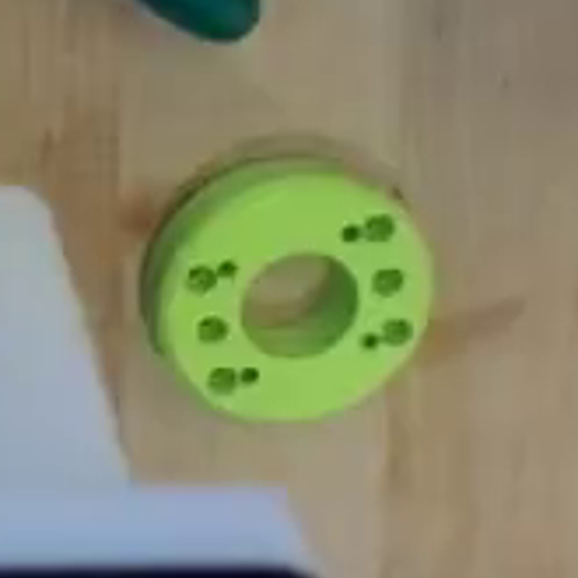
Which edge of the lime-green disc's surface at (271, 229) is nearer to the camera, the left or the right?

Left.

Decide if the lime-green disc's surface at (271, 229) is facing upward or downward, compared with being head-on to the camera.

Down.

